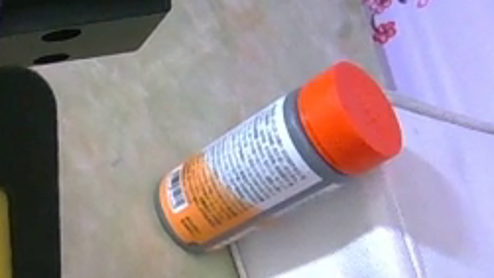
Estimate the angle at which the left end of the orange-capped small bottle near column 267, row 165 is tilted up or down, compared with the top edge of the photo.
29° down

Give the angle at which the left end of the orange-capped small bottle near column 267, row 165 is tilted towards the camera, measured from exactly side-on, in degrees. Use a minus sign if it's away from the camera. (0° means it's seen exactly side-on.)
-25

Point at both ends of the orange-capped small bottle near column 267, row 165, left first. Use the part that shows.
column 162, row 224 and column 388, row 98

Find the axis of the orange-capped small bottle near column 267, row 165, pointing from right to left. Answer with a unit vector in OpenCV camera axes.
[-0.78, 0.47, 0.42]

